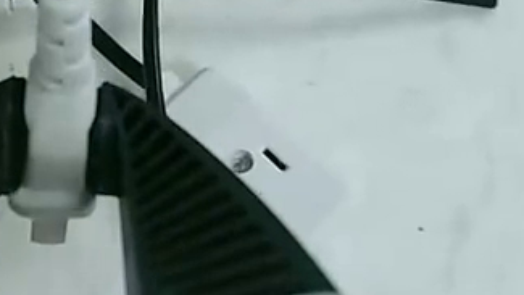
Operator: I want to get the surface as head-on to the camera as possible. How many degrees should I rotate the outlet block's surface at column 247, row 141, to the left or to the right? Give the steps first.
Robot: Normal (right, down, forward): (0.05, -0.32, -0.95)
Result: Turn it 2° left
